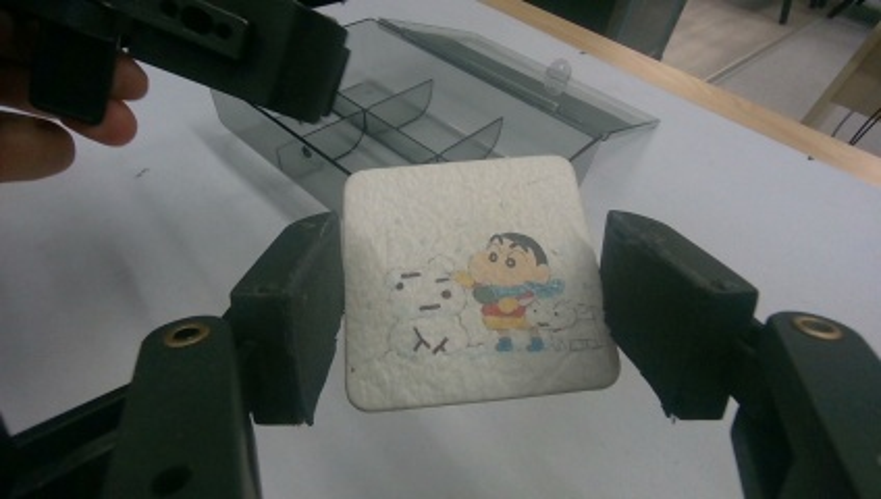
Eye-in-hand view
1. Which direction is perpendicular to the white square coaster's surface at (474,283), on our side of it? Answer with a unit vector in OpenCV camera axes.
[-0.01, -0.38, -0.93]
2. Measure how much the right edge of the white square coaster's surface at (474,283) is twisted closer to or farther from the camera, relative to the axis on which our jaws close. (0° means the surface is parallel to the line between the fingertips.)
1 deg closer
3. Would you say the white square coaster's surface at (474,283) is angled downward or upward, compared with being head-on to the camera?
up
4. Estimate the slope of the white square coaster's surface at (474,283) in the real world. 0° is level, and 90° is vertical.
21 deg
